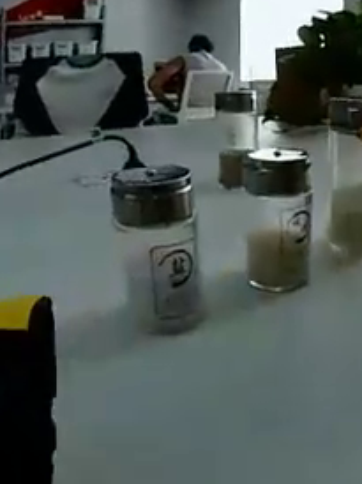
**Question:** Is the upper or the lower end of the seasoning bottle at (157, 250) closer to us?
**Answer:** Upper.

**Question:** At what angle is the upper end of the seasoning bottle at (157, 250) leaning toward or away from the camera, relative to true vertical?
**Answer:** Away by 4°.

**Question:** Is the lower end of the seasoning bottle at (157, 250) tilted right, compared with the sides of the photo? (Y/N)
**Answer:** Y

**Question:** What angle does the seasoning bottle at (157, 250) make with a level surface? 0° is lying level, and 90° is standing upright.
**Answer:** 86°.

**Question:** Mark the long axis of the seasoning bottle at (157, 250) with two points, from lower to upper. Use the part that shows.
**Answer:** (172, 333) and (147, 167)

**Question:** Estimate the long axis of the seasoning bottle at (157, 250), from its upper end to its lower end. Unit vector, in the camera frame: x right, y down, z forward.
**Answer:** x=0.10, y=0.93, z=0.35

